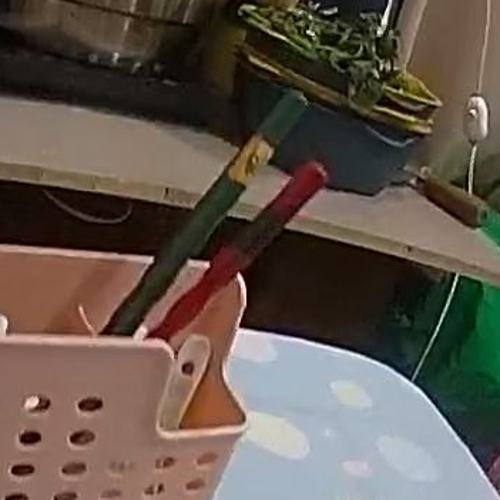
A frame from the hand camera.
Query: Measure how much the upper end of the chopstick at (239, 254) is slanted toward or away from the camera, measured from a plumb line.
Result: 11° away from the camera
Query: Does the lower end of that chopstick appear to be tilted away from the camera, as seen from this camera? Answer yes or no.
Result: Yes
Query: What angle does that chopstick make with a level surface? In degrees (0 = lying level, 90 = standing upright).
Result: 64°
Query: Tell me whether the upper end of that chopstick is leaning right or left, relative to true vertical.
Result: Right
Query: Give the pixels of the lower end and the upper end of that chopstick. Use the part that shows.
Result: (155, 342) and (323, 167)
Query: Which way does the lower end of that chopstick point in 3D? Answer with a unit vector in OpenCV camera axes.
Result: (-0.68, 0.72, 0.14)
